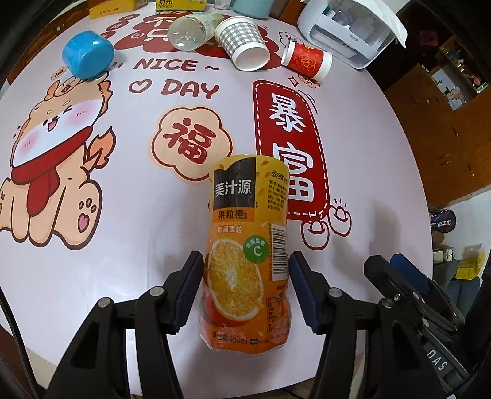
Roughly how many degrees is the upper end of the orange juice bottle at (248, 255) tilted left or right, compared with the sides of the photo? 1 deg right.
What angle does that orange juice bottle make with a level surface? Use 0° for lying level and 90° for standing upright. 2 deg.
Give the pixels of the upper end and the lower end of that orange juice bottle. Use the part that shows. (248, 155) and (246, 353)
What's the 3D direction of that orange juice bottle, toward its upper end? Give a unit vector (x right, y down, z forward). [0.01, -0.94, 0.34]
